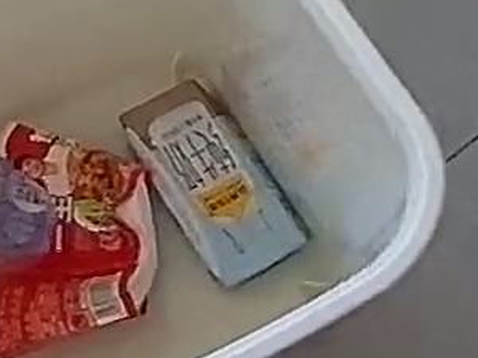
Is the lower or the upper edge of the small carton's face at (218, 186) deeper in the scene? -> Upper.
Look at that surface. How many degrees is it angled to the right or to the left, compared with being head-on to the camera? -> Right by 1°.
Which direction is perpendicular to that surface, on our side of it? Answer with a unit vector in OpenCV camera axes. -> [0.04, -0.23, -0.97]
